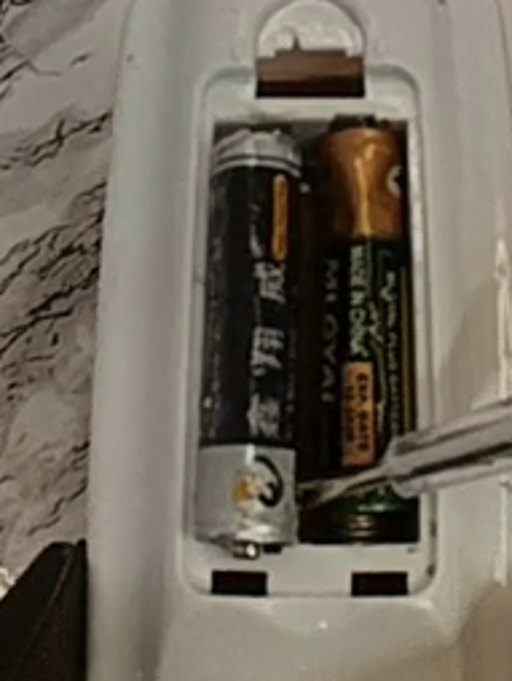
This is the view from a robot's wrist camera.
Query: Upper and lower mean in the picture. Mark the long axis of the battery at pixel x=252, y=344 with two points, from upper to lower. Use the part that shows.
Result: x=264, y=129 and x=240, y=558
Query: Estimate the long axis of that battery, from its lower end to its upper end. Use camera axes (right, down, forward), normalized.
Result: [0.05, -0.97, 0.24]
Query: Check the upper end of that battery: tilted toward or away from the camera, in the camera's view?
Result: away from the camera
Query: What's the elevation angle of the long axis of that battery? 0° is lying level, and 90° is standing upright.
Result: 8°
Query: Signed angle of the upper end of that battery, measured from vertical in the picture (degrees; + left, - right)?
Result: -3
